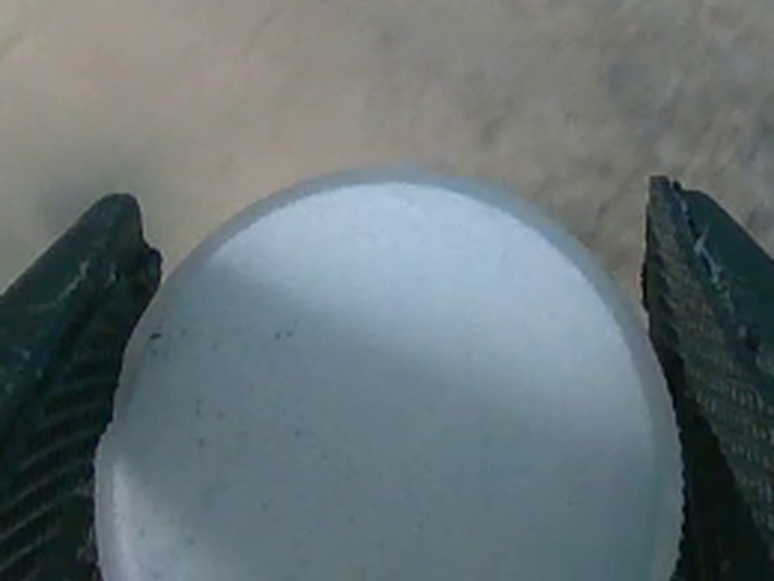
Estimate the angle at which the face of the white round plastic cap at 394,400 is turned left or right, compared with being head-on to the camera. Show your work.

Normal (right, down, forward): (-0.09, -0.20, -0.98)
Result: Left by 5 degrees.

